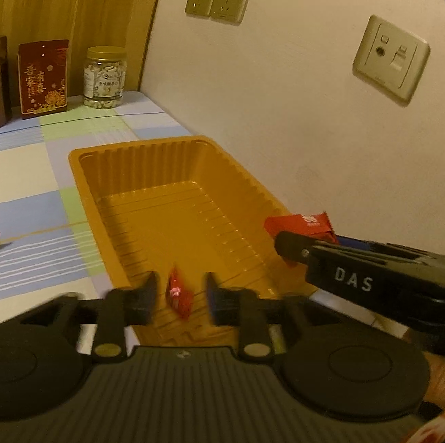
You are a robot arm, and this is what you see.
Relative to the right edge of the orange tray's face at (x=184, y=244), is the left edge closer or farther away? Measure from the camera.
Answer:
Closer
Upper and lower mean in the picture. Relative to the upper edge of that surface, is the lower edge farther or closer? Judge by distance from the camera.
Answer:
Closer
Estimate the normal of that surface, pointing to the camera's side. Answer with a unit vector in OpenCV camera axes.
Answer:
[0.31, -0.69, -0.66]
